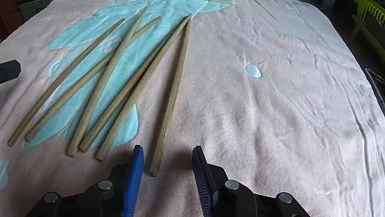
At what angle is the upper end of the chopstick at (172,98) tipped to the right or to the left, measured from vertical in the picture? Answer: 14° right
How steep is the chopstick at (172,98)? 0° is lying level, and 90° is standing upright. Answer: 0°
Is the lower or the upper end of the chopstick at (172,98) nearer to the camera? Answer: lower
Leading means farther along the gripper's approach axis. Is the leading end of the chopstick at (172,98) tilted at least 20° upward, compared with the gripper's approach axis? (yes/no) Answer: yes
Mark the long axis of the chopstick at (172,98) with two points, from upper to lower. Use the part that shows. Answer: (191,19) and (153,176)
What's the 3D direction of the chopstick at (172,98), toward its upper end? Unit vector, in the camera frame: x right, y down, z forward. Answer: (0.12, -0.79, 0.60)
